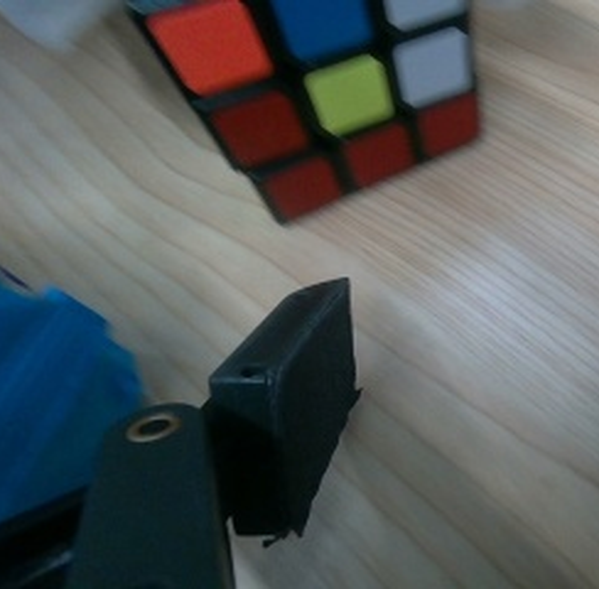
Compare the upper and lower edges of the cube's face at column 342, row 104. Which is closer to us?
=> Upper
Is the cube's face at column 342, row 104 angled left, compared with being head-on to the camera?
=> No
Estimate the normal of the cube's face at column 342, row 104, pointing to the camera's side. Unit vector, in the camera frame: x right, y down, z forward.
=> x=0.28, y=0.73, z=-0.63
